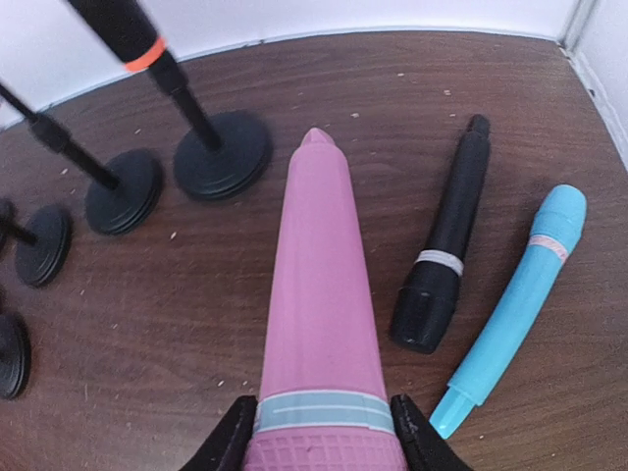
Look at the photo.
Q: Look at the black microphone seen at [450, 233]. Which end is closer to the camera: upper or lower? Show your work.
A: Ends: upper [479, 115]; lower [409, 348]
Axis, lower to upper (right, down, forward): [0.43, -0.83, 0.35]
Result: lower
